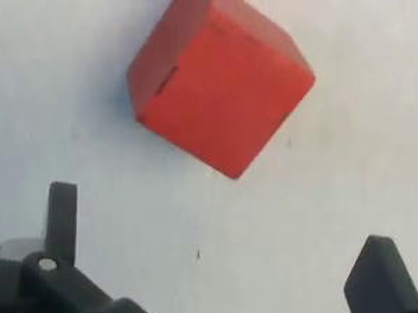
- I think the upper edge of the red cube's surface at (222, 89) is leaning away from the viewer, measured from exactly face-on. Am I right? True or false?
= False.
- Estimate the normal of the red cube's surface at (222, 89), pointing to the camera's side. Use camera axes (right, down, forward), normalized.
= x=0.11, y=0.46, z=-0.88
